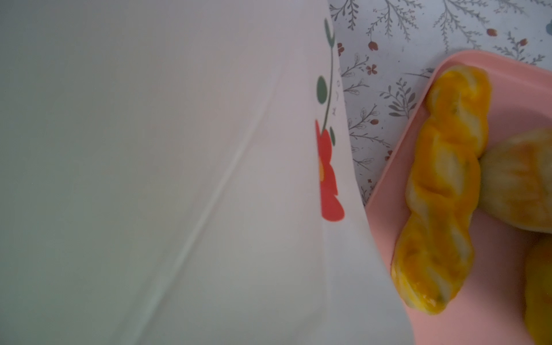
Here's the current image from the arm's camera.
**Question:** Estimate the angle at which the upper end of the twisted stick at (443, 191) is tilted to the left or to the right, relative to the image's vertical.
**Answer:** 9 degrees to the right

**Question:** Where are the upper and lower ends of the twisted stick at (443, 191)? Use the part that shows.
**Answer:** (463, 65) and (424, 314)

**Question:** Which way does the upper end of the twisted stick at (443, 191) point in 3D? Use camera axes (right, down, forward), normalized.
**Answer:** x=0.24, y=-0.97, z=0.07

